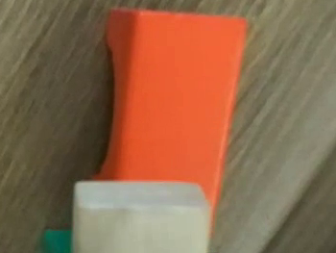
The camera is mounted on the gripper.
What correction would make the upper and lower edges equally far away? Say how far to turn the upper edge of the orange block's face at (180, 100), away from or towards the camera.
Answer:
turn it away from the camera by 5°
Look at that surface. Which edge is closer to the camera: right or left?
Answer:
left
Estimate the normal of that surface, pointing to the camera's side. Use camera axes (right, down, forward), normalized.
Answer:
[0.26, 0.11, -0.96]
